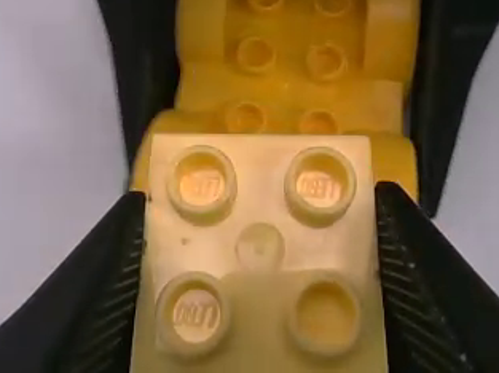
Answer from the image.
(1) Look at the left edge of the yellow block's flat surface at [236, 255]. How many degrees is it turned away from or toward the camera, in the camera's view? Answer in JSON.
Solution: {"direction": "away", "degrees": 6}
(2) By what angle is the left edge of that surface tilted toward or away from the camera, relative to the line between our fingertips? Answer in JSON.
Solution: {"direction": "away", "degrees": 3}
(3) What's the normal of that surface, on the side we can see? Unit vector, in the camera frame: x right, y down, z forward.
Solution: [-0.08, -0.22, -0.97]
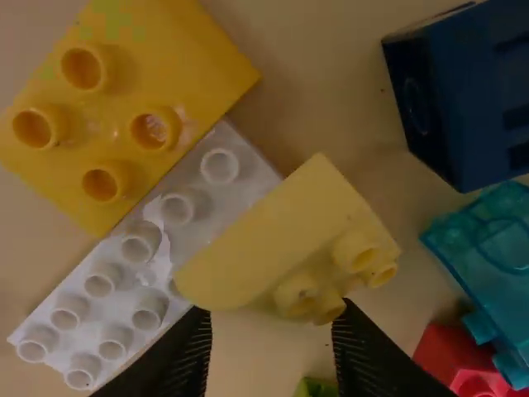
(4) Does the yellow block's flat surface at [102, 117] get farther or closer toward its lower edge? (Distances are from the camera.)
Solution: Farther
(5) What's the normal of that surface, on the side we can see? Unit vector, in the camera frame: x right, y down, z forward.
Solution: [0.02, 0.35, -0.94]
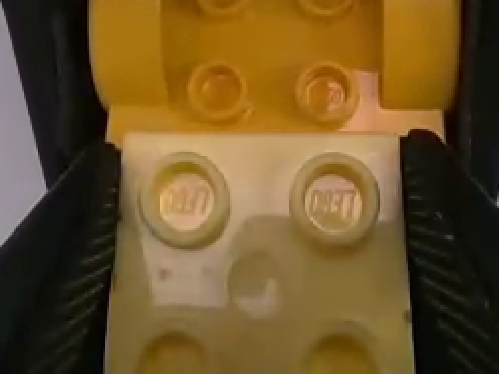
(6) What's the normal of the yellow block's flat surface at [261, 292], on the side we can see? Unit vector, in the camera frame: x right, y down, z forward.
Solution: [-0.09, 0.16, -0.98]
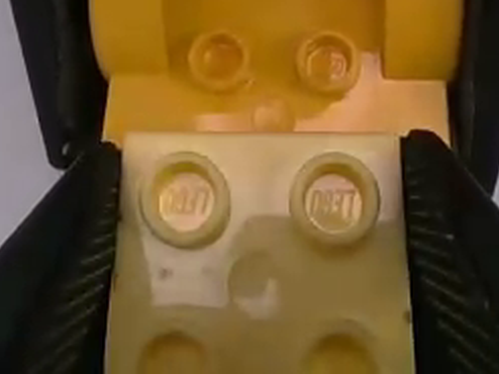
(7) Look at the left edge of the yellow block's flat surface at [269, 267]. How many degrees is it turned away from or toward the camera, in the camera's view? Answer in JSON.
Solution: {"direction": "away", "degrees": 3}
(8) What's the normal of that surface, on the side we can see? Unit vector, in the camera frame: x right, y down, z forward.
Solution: [-0.08, -0.01, -1.00]
